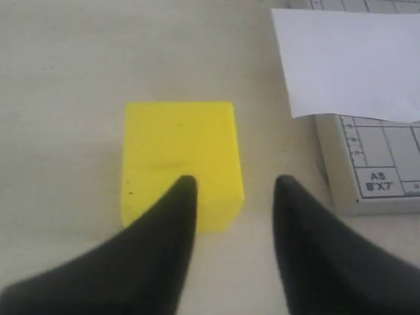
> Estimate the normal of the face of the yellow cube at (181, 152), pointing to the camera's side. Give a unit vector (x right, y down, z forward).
(0.12, -0.42, -0.90)
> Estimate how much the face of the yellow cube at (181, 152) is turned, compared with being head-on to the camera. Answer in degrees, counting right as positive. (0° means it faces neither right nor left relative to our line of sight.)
4
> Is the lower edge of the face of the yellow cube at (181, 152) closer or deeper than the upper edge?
closer
